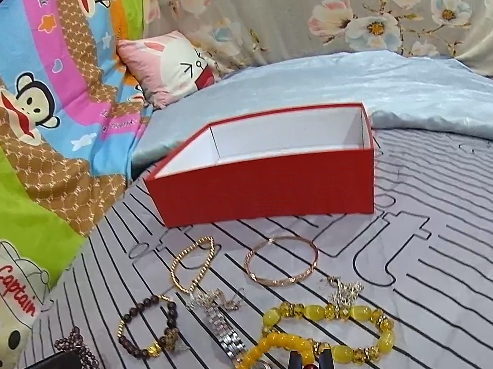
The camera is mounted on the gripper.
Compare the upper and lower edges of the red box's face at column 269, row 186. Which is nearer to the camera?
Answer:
the upper edge
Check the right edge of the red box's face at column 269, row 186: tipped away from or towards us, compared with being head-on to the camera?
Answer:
towards us
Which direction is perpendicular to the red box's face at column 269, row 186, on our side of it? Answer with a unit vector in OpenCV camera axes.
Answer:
x=-0.23, y=0.52, z=-0.82
